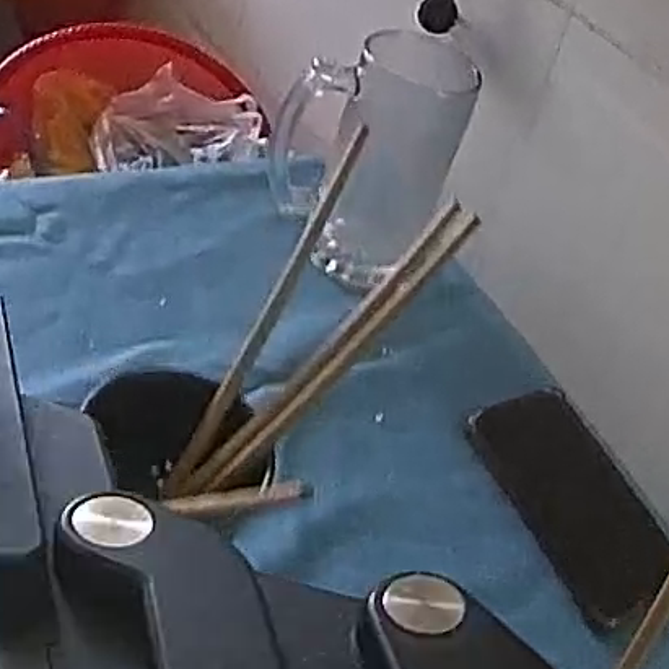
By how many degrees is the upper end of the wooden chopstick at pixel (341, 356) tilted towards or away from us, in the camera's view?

towards us by 12°

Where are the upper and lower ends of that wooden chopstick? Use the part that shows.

(471, 214) and (203, 490)

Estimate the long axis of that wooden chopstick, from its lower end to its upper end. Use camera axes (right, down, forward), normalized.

x=0.68, y=-0.71, z=-0.19

